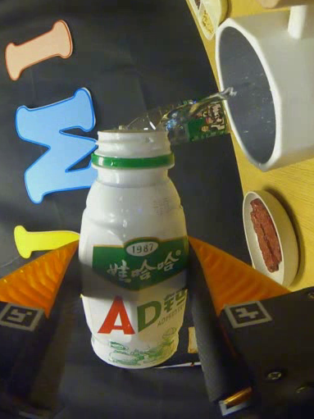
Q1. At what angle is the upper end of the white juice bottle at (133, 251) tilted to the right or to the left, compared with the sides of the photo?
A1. 1 degree to the right

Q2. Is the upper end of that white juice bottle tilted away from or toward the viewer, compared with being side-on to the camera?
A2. Toward the viewer

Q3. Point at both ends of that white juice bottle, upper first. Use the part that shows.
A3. (136, 129) and (131, 368)

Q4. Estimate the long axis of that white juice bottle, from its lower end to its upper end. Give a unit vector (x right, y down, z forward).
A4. [0.02, -0.98, -0.19]

